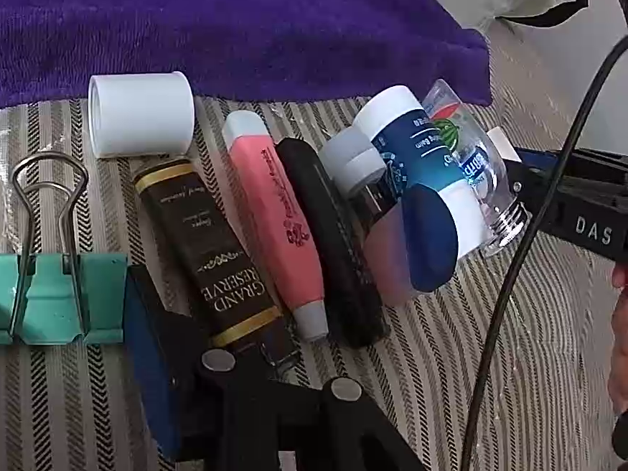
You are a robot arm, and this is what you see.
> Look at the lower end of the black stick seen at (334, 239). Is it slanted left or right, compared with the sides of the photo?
right
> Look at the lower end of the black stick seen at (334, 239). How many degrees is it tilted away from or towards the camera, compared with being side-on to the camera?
towards by 17°
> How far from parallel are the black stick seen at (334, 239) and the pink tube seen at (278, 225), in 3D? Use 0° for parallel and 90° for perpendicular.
2°
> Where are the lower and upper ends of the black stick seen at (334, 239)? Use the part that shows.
(366, 347) and (292, 134)
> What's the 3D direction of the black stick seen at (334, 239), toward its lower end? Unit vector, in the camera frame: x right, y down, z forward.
x=0.34, y=0.89, z=-0.29
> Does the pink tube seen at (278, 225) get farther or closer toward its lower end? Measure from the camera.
closer
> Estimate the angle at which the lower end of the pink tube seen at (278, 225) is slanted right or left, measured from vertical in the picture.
right by 20°
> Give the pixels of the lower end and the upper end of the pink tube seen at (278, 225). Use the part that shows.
(314, 341) and (232, 111)
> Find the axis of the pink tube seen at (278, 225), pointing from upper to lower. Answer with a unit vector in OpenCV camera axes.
x=0.37, y=0.89, z=-0.28
